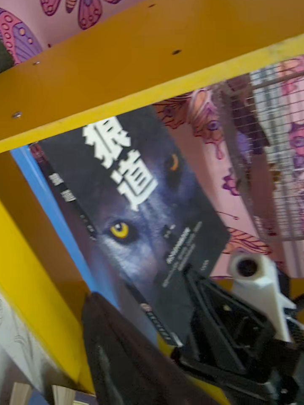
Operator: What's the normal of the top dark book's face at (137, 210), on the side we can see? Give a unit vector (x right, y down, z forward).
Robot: (0.82, -0.09, -0.57)
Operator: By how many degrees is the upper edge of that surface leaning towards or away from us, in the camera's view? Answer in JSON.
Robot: {"direction": "away", "degrees": 6}
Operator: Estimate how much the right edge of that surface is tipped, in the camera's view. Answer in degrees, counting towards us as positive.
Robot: -53
